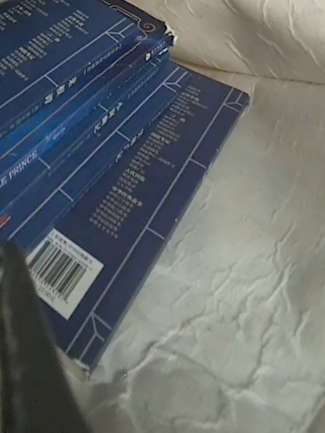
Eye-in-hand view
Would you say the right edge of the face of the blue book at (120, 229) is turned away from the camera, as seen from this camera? Yes
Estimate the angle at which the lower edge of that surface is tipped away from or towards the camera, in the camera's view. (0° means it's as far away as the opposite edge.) 25 degrees towards
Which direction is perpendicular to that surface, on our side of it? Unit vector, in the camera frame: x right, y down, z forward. x=0.39, y=-0.42, z=-0.82
